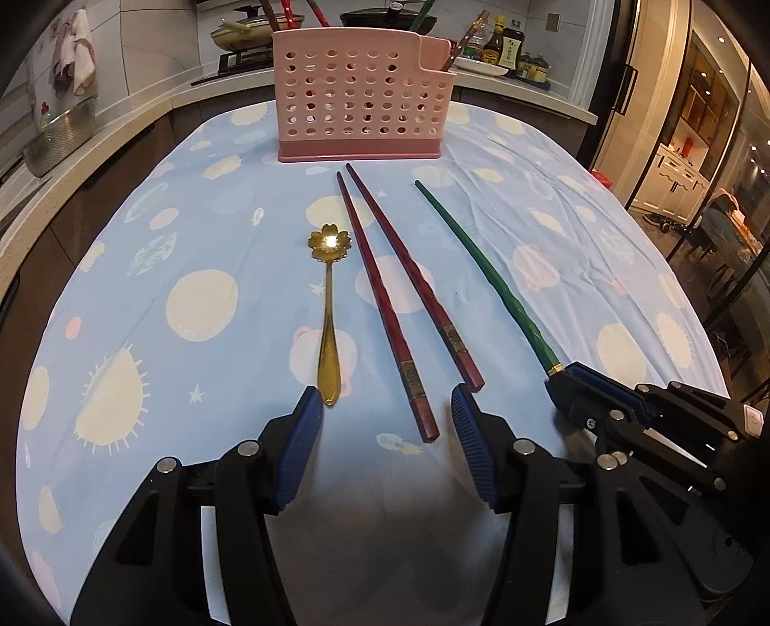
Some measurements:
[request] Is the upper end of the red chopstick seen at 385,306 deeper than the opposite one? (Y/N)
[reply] Y
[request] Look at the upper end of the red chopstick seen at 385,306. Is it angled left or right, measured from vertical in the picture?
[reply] Left.
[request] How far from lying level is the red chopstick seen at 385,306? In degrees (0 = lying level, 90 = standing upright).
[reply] 0 degrees.
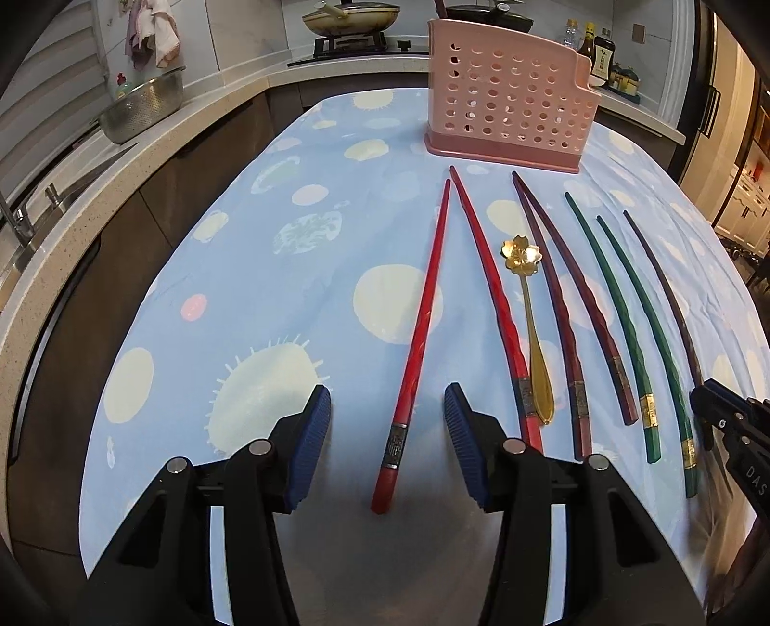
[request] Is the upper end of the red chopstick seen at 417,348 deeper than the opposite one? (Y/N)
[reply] Y
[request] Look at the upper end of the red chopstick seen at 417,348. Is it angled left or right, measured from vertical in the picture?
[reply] Right.
